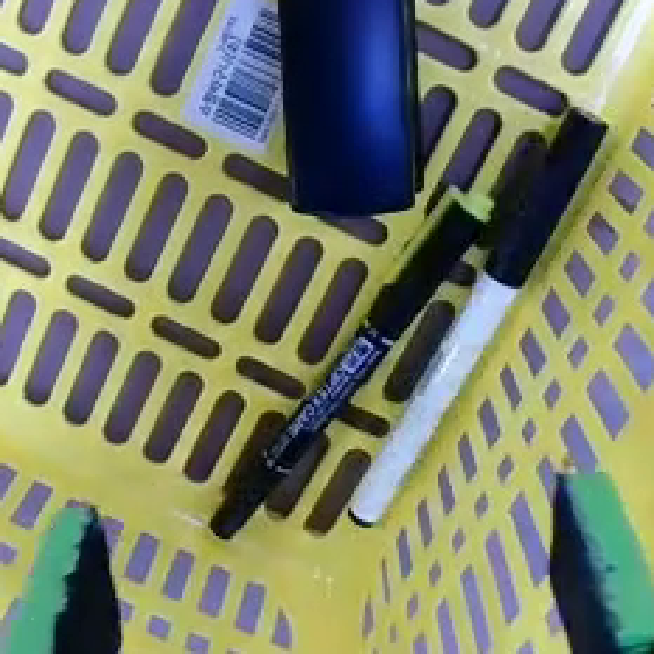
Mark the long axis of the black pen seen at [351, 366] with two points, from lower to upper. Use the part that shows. [216, 533] and [481, 196]
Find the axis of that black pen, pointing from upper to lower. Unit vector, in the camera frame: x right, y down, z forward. x=-0.58, y=0.76, z=0.31
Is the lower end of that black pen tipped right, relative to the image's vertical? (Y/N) N
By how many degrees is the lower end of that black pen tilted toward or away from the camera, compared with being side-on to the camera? Away from the camera by 20°
